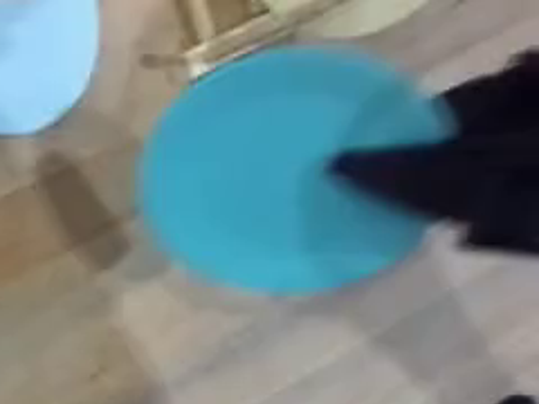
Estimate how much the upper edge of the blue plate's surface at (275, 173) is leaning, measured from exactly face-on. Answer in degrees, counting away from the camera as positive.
-20

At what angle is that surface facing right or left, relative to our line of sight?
5° right

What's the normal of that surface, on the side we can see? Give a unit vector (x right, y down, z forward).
x=0.07, y=0.37, z=-0.93

